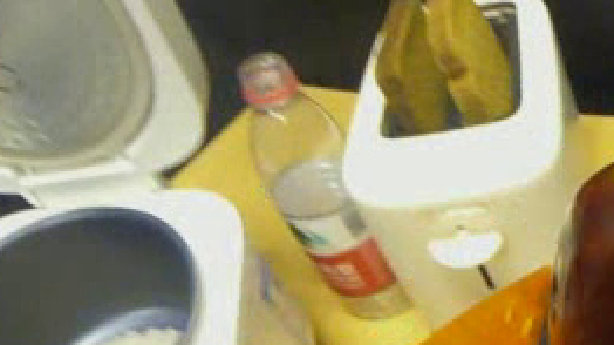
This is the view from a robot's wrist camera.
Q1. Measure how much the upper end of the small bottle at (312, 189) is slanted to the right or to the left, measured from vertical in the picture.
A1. 25° to the left.

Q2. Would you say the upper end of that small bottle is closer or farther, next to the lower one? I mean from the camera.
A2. Closer.

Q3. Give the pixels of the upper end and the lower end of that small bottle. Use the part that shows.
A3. (256, 55) and (380, 320)

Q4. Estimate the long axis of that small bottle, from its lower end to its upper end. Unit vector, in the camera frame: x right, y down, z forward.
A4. [-0.32, -0.83, -0.46]

